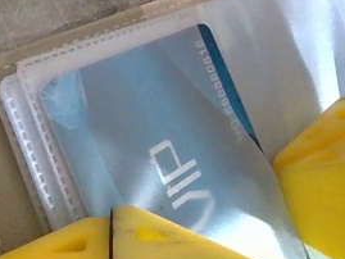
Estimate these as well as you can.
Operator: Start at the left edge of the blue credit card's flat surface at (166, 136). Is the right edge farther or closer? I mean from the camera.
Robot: Farther
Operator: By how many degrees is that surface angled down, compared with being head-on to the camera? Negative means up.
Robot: -13
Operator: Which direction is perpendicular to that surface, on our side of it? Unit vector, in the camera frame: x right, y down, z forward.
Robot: x=0.61, y=-0.19, z=-0.77
